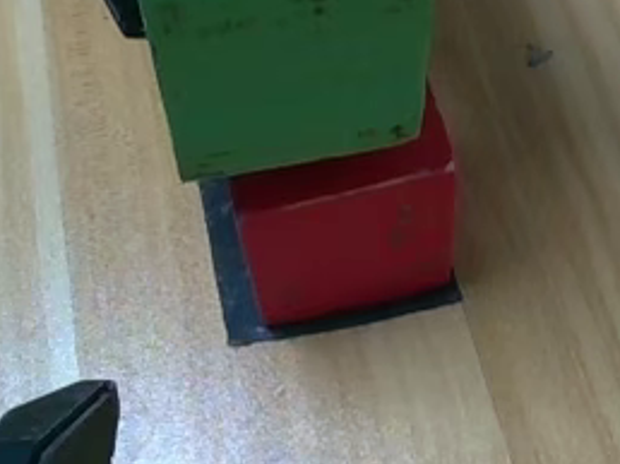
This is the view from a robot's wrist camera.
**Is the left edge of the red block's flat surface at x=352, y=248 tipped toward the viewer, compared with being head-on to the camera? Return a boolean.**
true

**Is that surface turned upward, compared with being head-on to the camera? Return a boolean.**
false

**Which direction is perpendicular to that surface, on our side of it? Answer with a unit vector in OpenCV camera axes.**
[0.20, 0.75, -0.63]

